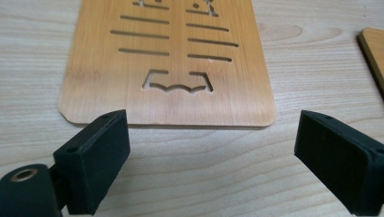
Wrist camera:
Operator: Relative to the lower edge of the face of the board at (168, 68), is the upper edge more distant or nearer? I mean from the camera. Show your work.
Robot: Normal (right, down, forward): x=0.20, y=-0.37, z=-0.91
Result: more distant
